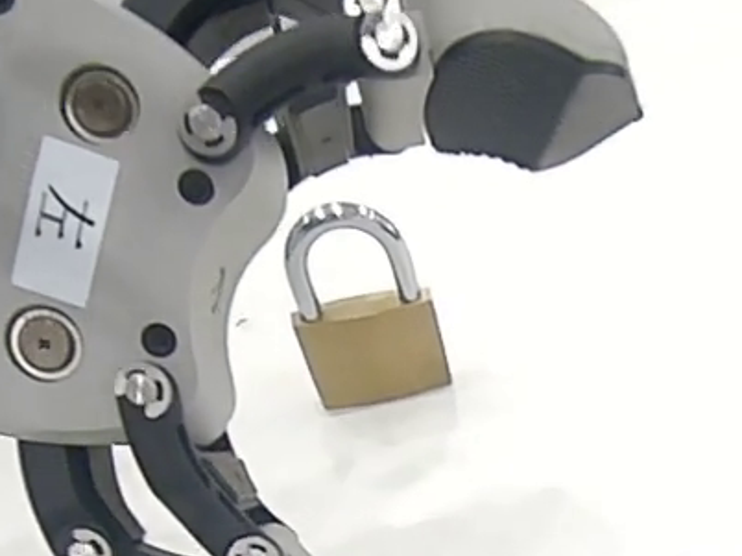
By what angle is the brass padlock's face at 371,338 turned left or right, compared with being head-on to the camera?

2 degrees right

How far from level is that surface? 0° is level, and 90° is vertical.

83 degrees

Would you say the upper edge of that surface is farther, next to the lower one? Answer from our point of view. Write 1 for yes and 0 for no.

0

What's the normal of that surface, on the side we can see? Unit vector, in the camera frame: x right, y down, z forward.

(0.03, 0.39, -0.92)

